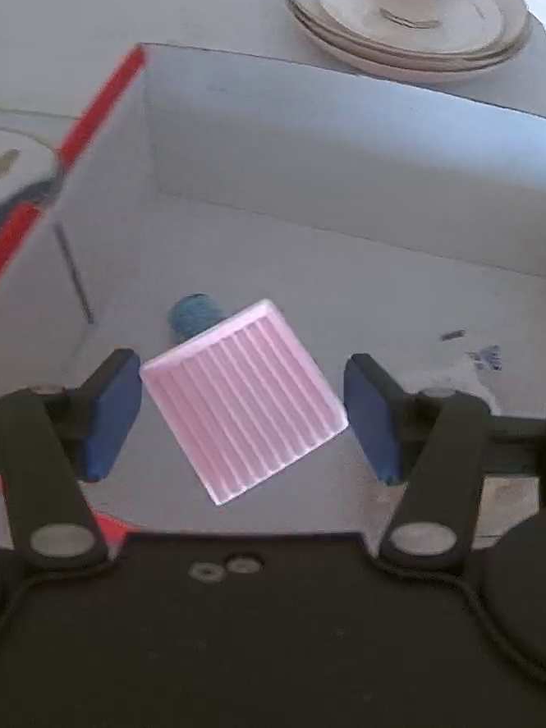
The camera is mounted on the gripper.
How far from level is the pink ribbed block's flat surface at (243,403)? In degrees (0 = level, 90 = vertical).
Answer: 20°
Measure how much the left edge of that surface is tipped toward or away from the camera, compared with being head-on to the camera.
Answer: toward the camera by 4°
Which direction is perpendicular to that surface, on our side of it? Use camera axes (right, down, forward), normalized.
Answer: x=0.11, y=-0.14, z=-0.98
